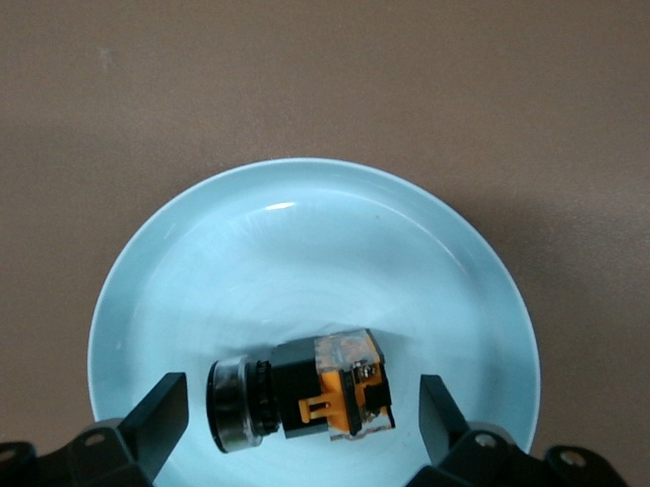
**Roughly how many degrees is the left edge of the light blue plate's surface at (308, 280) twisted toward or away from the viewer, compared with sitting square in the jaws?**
away by 6 degrees

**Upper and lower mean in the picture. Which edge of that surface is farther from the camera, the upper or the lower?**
lower

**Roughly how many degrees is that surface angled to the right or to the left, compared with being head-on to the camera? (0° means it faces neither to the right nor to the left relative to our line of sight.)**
left by 9 degrees

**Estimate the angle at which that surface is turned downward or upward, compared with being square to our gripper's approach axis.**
down by 2 degrees

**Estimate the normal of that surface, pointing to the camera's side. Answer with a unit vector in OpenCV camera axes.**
(-0.11, 0.12, -0.99)

